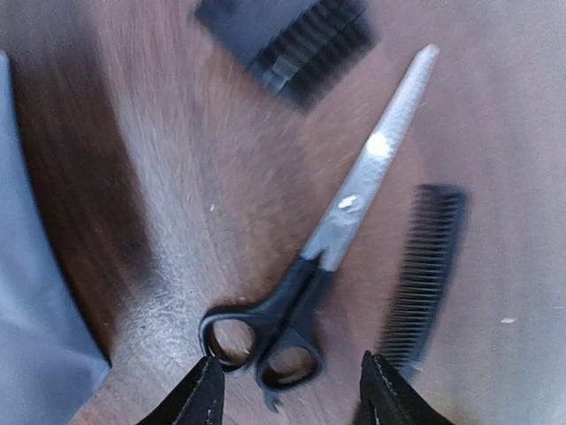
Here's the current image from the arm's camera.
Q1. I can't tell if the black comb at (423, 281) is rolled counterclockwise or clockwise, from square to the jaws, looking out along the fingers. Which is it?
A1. clockwise

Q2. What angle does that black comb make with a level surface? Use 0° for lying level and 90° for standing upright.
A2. 0°

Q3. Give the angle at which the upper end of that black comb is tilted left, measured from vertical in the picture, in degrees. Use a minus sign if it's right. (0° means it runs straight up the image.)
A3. -16

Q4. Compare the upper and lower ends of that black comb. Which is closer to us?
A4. upper

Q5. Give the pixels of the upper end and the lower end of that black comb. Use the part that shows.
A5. (446, 185) and (391, 375)

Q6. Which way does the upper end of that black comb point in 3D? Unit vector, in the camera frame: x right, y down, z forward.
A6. (0.15, -0.97, -0.16)

